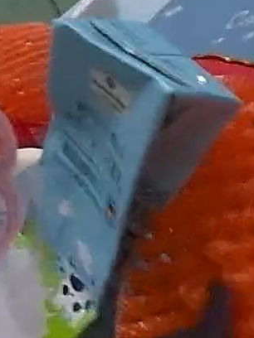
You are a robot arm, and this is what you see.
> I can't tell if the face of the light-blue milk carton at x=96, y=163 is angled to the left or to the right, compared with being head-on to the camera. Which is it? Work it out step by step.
Normal (right, down, forward): (-0.86, 0.07, -0.51)
Result: left
